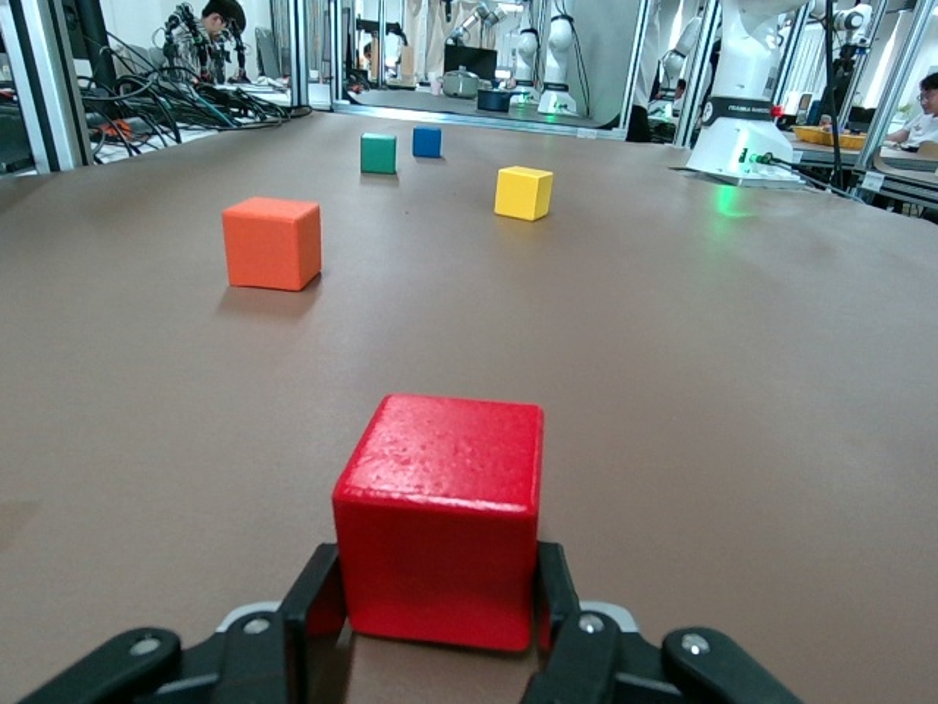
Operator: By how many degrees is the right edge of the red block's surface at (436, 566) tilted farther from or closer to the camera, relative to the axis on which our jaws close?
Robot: 7 deg closer
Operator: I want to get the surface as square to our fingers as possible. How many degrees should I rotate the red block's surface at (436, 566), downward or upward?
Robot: Turn it 20 deg up
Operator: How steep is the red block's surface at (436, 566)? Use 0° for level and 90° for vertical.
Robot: 89 deg
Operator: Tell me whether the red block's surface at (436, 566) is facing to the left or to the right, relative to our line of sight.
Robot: Left
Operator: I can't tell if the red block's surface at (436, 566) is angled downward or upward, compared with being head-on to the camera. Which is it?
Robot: Down
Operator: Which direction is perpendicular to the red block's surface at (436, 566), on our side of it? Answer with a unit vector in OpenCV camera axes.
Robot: x=-0.12, y=0.41, z=-0.91
